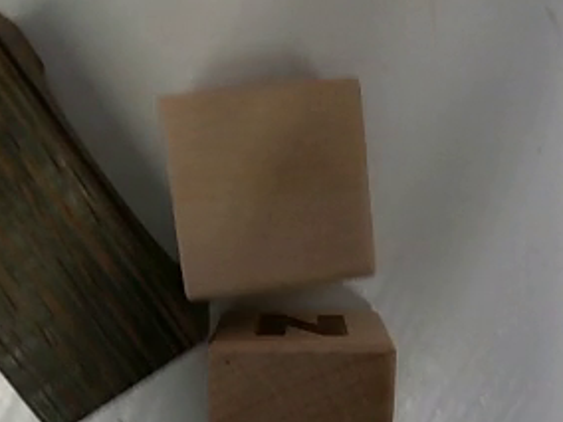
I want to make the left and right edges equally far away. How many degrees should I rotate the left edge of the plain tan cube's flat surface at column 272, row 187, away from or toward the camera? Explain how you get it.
Normal (right, down, forward): (0.08, 0.07, -0.99)
Result: Turn it 4° away from the camera
